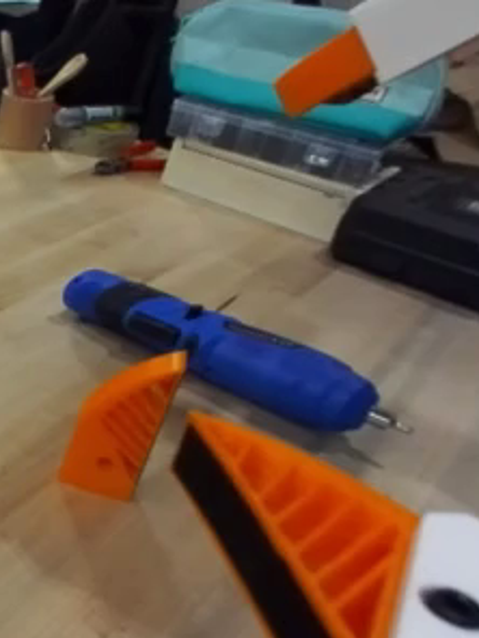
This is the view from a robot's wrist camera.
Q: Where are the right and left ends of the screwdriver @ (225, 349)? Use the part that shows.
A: (410, 431) and (69, 279)
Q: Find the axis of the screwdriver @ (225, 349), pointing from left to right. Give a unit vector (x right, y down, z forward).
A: (0.87, 0.43, -0.25)
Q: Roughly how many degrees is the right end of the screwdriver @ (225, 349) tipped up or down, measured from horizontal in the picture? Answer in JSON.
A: {"direction": "down", "degrees": 24}
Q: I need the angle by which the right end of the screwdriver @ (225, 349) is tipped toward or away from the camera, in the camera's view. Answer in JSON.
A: {"direction": "toward", "degrees": 15}
